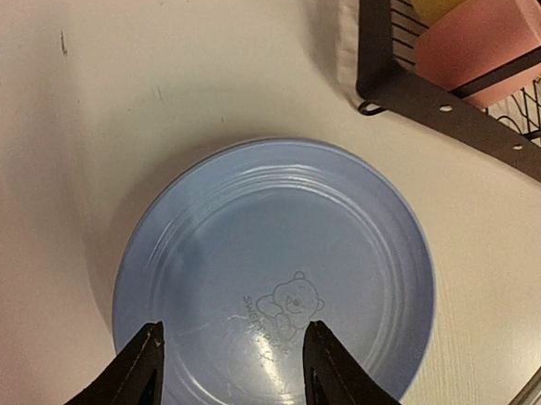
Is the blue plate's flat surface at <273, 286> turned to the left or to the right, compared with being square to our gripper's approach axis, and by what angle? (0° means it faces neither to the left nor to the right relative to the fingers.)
Right by 13 degrees
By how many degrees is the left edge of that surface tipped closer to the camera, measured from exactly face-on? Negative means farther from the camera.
18
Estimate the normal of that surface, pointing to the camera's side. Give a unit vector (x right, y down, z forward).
x=0.29, y=-0.10, z=-0.95
